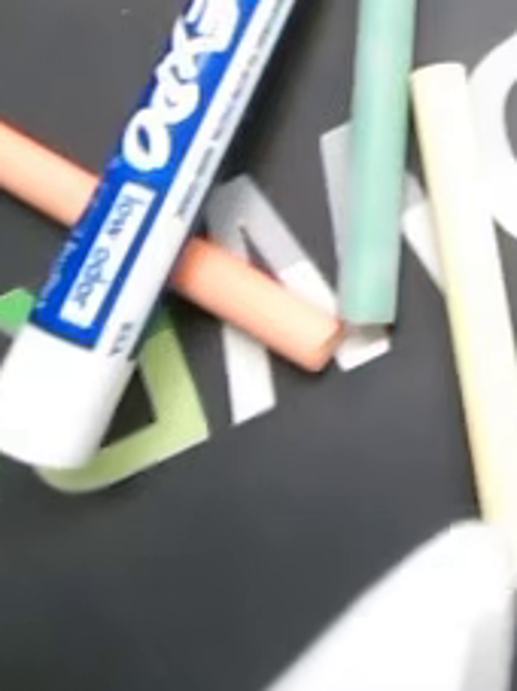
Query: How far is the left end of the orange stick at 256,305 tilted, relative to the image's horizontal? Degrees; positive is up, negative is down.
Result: 32
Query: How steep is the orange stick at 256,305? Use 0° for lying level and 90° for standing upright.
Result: 2 degrees
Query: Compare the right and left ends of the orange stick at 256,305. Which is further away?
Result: left
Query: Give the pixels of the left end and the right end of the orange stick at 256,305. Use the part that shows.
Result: 176,255 and 335,355
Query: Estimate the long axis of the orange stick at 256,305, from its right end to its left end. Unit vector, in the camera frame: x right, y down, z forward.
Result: [-0.82, -0.53, 0.22]
